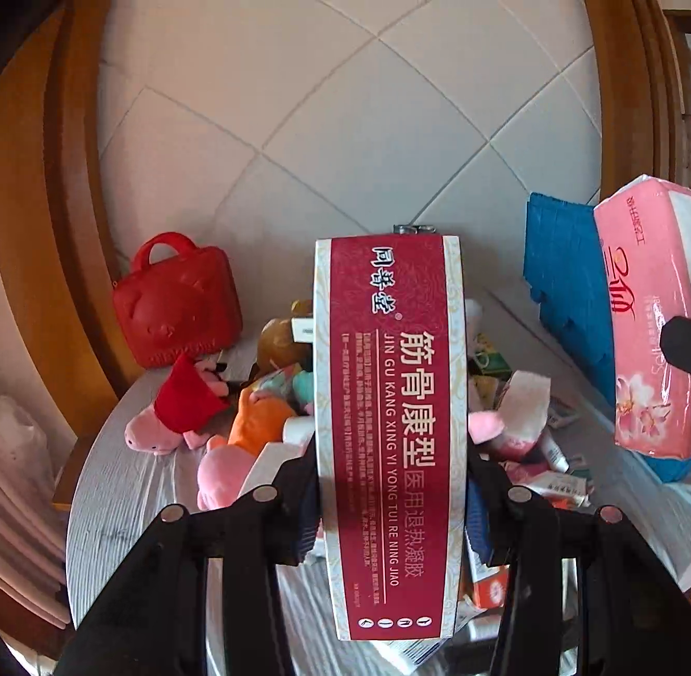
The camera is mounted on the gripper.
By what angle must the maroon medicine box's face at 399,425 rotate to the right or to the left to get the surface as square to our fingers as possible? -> turn it 2° right
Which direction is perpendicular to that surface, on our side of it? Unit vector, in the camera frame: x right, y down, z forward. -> [-0.16, -0.12, -0.98]
